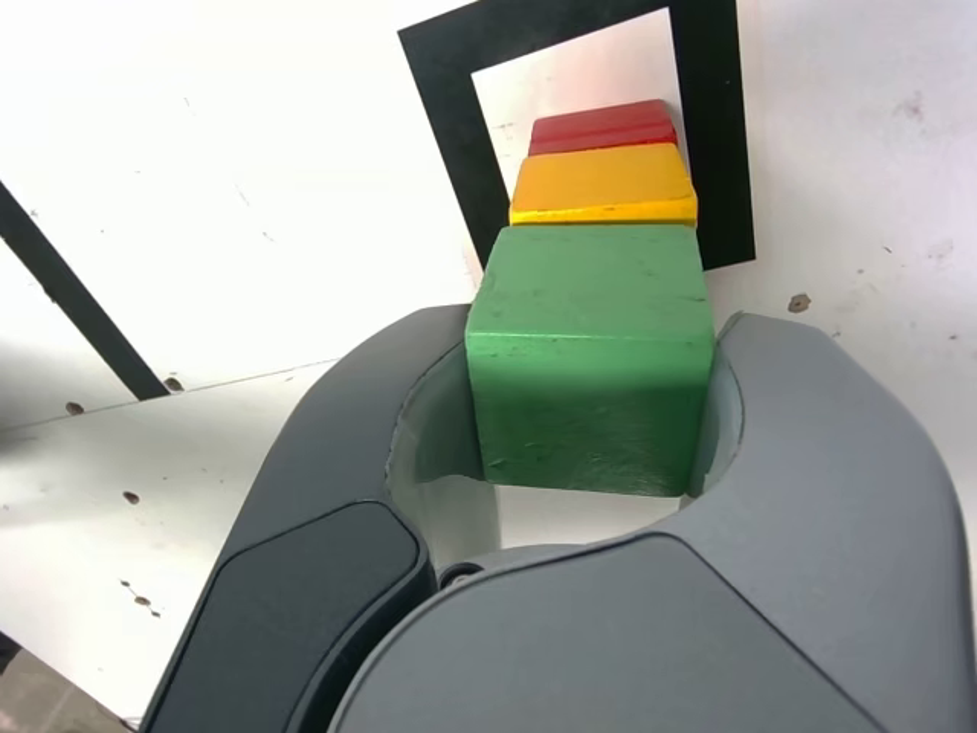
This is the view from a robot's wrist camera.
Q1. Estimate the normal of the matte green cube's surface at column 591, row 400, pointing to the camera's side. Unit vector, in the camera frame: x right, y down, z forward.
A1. x=-0.18, y=0.54, z=-0.82

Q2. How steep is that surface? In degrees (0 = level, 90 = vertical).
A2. 5°

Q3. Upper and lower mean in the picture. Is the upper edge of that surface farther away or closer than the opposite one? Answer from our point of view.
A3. Closer

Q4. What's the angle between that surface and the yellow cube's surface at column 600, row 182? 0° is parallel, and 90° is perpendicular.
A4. 85°

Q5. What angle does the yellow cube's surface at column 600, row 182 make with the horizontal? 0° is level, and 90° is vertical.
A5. 89°

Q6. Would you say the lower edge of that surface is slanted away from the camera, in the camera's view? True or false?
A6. False

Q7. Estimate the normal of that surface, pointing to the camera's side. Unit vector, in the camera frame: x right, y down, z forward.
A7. x=-0.11, y=-0.79, z=-0.60

